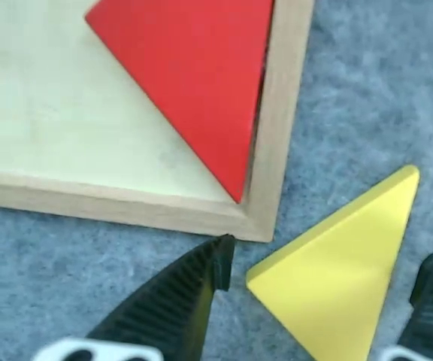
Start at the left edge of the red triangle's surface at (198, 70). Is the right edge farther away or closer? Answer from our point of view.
Closer.
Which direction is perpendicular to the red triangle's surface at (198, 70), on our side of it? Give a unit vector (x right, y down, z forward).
(-0.18, 0.34, -0.92)
